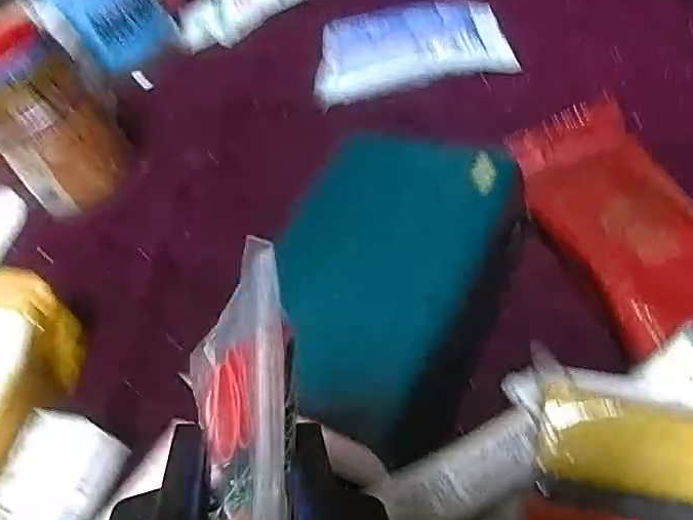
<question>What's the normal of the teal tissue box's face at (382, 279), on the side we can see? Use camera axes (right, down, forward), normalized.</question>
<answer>[-0.25, -0.64, -0.73]</answer>
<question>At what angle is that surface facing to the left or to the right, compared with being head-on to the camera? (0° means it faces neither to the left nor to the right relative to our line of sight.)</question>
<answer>15° left.</answer>
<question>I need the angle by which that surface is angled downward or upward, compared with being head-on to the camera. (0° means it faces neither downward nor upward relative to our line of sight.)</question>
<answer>39° up.</answer>
